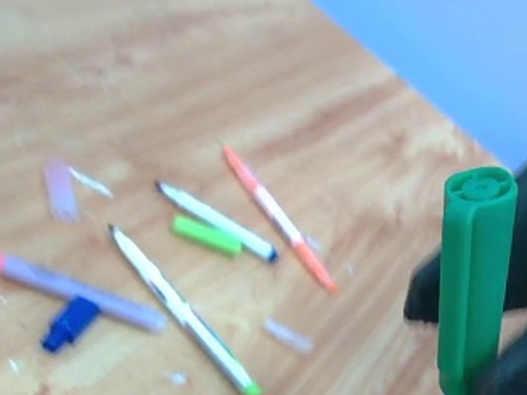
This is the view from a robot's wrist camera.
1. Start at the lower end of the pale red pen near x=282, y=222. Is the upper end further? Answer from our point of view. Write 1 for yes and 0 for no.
1
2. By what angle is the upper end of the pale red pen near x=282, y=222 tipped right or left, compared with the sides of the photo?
left by 38°
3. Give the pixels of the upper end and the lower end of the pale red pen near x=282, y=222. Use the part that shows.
x=223, y=147 and x=335, y=291
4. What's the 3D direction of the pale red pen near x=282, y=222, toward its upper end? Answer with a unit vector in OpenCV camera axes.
[-0.53, -0.70, 0.49]
